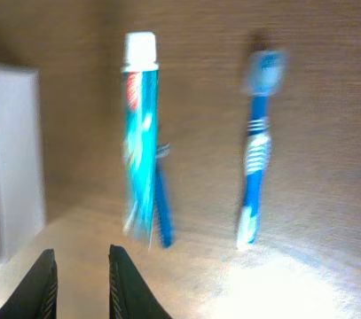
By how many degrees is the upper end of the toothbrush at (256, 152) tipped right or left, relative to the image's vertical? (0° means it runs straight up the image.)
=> Right by 6°
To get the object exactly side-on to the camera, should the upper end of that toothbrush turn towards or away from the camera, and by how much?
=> Turn it away from the camera by 10°
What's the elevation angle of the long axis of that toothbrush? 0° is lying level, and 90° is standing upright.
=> 1°
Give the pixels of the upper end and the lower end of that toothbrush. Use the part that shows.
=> (266, 50) and (246, 251)
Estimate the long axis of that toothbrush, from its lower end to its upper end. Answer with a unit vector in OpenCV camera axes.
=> [0.05, -0.98, -0.19]
